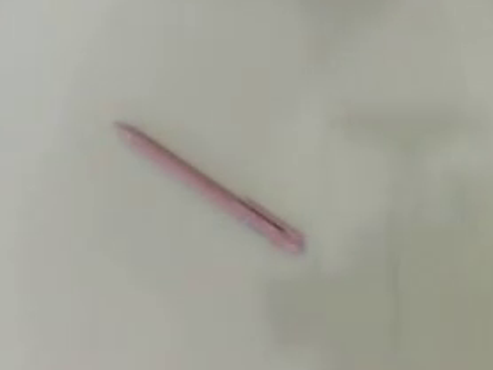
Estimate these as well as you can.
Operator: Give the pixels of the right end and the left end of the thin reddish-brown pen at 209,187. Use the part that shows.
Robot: 304,248 and 114,126
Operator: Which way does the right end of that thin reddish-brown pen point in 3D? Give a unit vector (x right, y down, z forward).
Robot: [0.82, 0.51, -0.25]
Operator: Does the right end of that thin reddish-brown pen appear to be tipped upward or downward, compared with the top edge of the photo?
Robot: down
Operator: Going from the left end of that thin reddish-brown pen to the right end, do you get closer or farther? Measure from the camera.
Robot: closer
